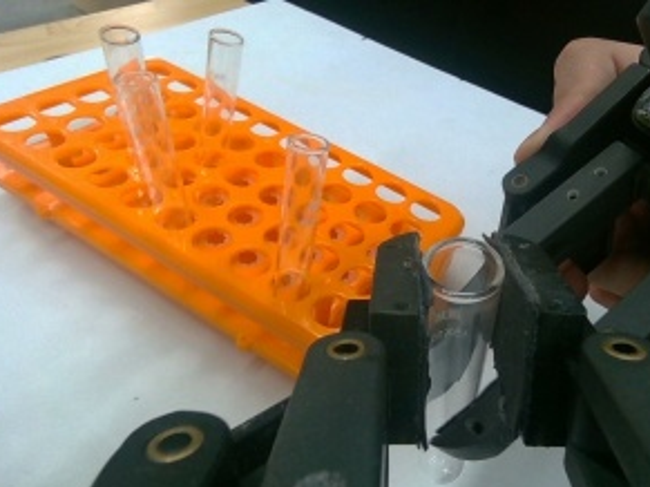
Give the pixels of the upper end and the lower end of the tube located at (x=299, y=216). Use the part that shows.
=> (x=310, y=134) and (x=288, y=296)
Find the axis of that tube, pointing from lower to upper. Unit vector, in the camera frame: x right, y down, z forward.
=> (0.14, -0.75, -0.64)
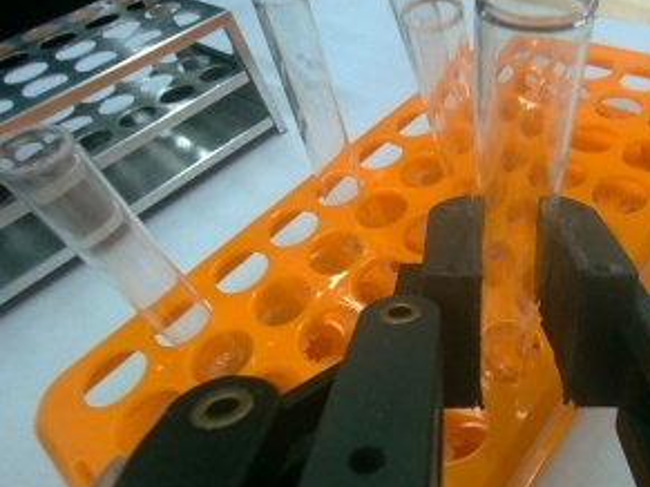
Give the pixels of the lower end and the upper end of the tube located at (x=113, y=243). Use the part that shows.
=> (x=196, y=333) and (x=11, y=135)
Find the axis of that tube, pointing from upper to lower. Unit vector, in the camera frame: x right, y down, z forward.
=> (0.24, 0.63, 0.74)
